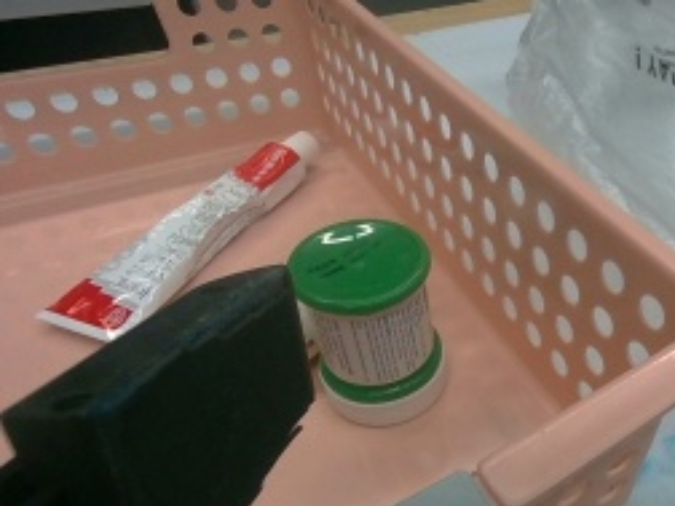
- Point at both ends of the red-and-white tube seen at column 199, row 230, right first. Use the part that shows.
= column 312, row 138 and column 68, row 338
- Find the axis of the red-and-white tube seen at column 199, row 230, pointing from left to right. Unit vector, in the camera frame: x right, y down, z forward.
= x=0.55, y=-0.63, z=0.54
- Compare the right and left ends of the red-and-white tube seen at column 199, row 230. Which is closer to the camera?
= Left
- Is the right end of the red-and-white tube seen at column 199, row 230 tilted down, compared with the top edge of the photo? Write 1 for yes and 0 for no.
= 0
